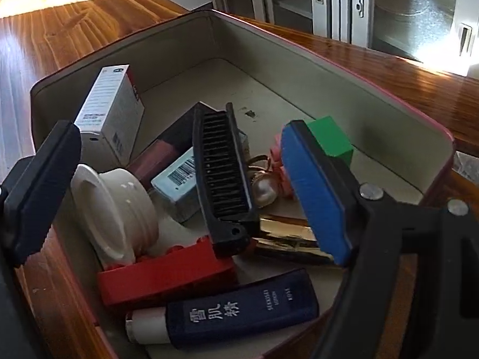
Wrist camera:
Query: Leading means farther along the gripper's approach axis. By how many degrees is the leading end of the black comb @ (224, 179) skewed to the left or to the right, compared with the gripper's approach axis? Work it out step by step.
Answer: Ends: upper (208, 103); lower (238, 254)
Axis, lower to upper (right, down, forward): (-0.18, -0.74, 0.65)
Fingers: (-0.16, -0.63, 0.76)
Result: left by 2°
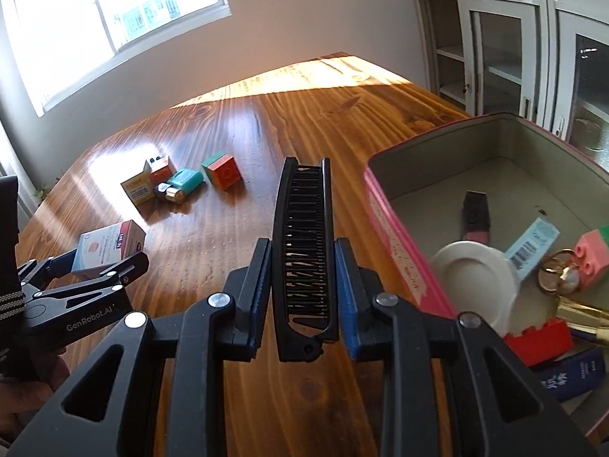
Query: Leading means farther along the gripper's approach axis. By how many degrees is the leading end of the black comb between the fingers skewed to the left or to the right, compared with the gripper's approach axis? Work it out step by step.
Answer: Ends: upper (304, 157); lower (307, 361)
Axis, lower to upper (right, down, forward): (-0.01, -0.88, 0.48)
Fingers: (-0.01, -0.43, 0.90)
Result: 0°
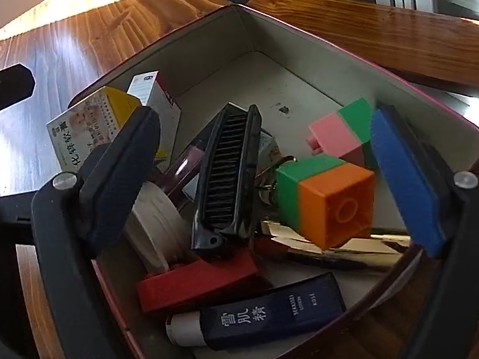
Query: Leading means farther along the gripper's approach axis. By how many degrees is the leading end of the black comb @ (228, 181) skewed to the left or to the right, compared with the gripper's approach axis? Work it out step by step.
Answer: Ends: upper (240, 102); lower (216, 258)
Axis, lower to upper (right, down, forward): (0.10, -0.80, 0.59)
Fingers: (0.06, -0.66, 0.75)
Result: right by 3°
